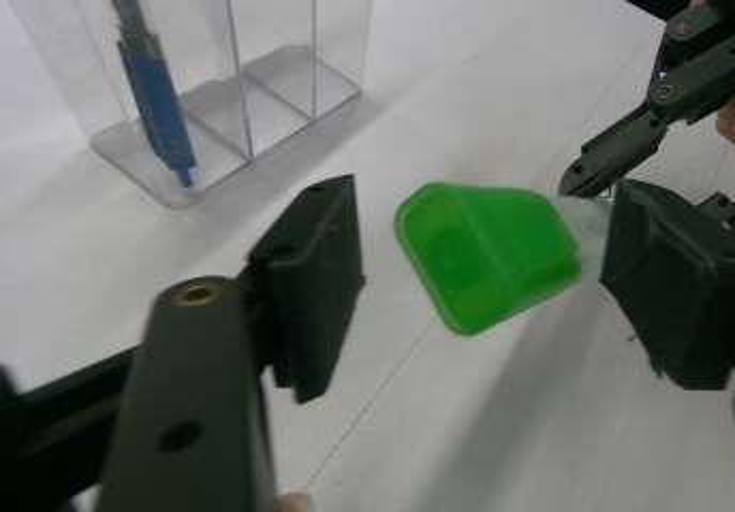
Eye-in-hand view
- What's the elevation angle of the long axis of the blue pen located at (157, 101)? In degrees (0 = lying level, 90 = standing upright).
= 84 degrees
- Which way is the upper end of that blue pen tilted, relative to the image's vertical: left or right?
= left
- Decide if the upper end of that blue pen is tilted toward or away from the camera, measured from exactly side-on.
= toward
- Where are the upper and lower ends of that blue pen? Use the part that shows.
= (122, 0) and (187, 187)
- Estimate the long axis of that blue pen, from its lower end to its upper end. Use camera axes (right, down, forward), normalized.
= [0.12, -0.46, -0.88]
